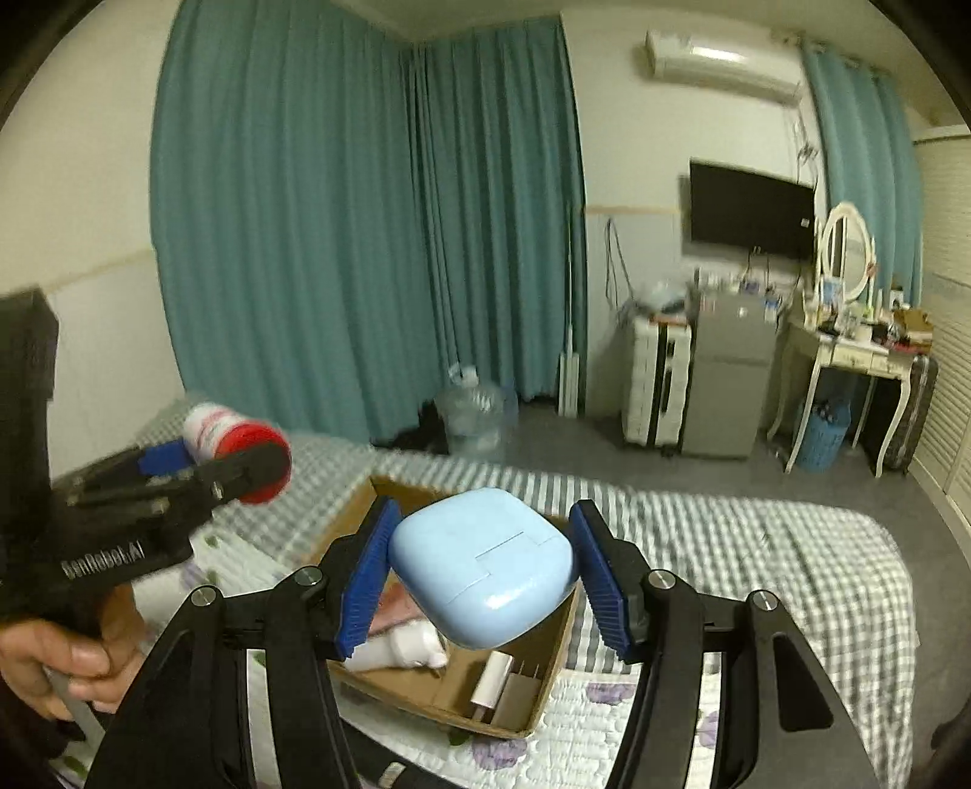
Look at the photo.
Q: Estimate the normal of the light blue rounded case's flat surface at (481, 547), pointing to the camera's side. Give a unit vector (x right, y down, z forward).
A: x=0.06, y=-0.88, z=-0.47
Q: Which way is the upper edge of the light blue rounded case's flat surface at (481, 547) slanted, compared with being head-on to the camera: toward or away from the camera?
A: Away.
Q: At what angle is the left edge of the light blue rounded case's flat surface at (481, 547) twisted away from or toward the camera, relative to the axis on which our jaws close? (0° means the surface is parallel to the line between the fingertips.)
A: Toward by 3°.
